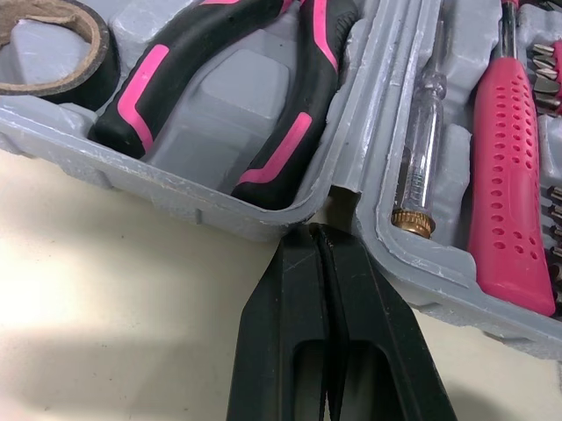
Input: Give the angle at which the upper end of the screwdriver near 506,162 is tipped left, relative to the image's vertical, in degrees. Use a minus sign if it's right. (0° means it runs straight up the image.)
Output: 2
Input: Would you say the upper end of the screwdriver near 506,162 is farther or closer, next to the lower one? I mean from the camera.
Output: Farther
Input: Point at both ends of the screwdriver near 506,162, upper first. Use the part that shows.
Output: 501,0 and 510,311
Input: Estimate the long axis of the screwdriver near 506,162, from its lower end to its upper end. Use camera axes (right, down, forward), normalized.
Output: (0.30, -0.82, 0.49)
